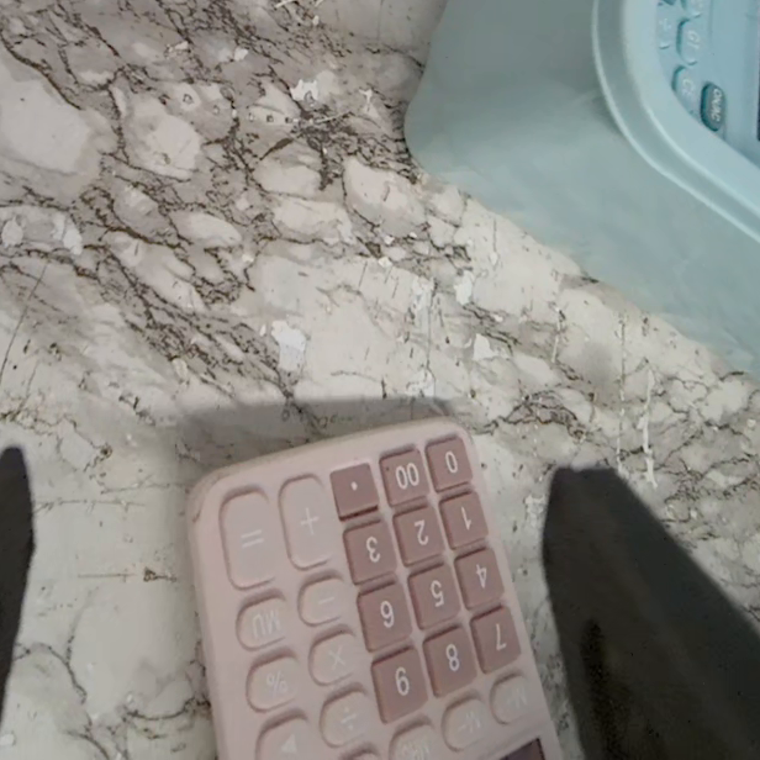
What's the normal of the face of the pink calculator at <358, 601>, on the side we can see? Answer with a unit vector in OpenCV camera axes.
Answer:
x=0.50, y=0.00, z=-0.87
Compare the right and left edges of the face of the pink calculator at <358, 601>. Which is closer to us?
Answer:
left
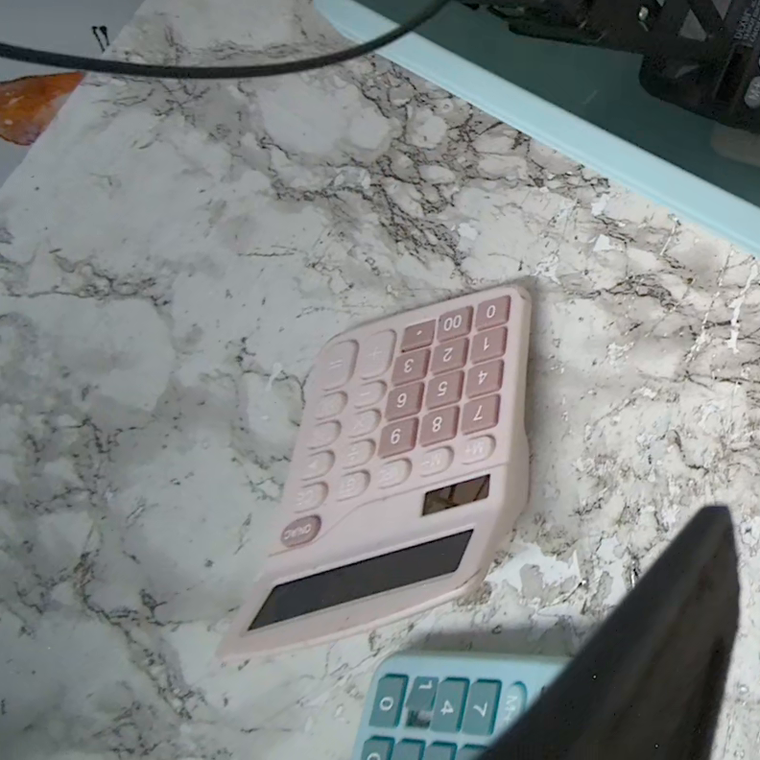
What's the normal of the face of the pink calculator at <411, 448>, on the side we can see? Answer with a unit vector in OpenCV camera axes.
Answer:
x=-0.69, y=-0.29, z=-0.66
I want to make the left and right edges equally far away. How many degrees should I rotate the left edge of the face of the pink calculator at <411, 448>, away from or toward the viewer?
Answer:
turn it toward the viewer by 44 degrees
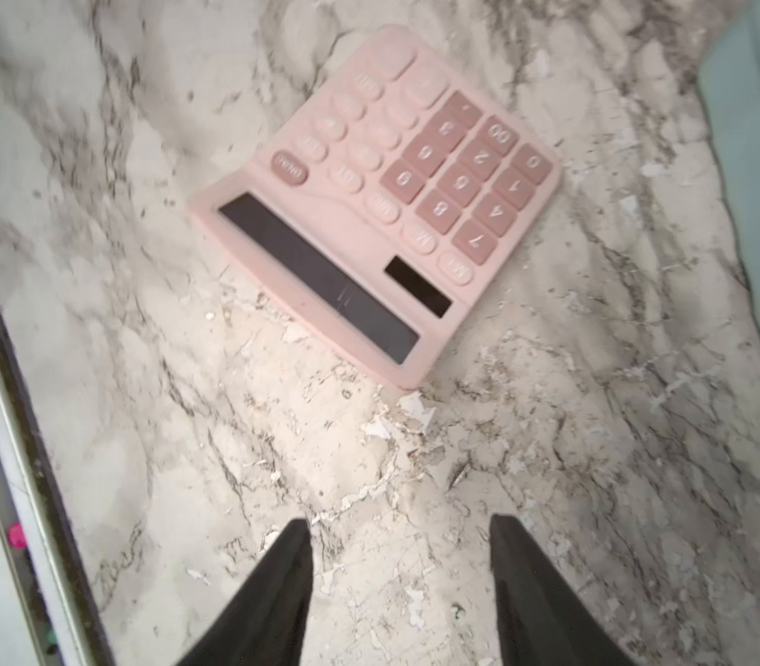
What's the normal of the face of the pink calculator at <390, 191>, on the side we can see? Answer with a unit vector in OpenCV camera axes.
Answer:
x=0.08, y=-0.24, z=-0.97
